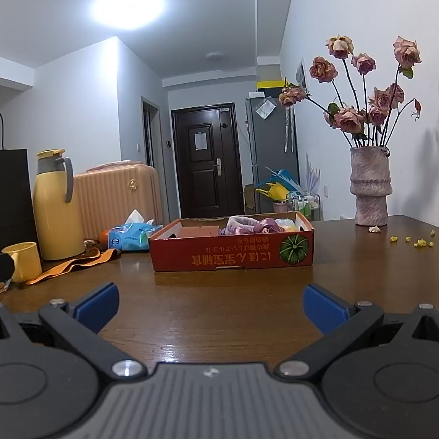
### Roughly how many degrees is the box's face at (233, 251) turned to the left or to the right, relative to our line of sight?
5 deg left

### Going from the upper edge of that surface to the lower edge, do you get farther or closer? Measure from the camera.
farther

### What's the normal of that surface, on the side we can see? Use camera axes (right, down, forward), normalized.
(-0.13, 0.25, -0.96)

